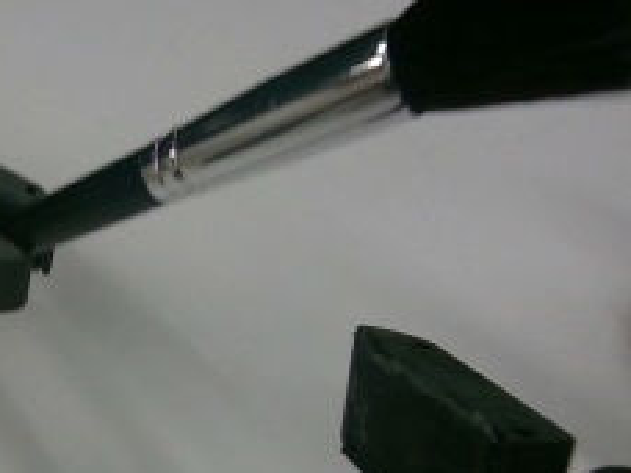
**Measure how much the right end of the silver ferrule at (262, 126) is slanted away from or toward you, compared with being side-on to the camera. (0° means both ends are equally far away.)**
31 degrees toward

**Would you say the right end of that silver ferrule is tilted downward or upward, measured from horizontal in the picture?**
up

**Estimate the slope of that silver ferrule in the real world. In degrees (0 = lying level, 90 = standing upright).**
31 degrees

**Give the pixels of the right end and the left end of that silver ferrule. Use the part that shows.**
(399, 68) and (143, 177)

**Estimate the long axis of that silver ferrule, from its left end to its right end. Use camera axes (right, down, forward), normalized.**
(0.86, -0.20, -0.46)

